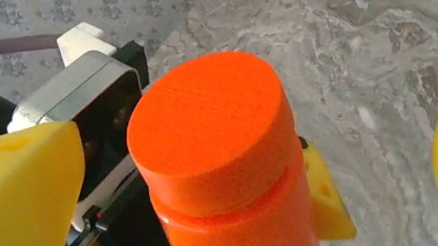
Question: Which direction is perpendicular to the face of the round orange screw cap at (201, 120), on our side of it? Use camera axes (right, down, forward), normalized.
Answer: x=-0.29, y=-0.66, z=-0.70

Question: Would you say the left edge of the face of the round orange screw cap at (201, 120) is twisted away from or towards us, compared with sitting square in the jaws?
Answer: away

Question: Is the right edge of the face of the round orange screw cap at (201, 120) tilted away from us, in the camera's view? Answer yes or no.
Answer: no

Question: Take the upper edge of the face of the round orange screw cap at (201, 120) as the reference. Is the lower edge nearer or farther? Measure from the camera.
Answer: nearer

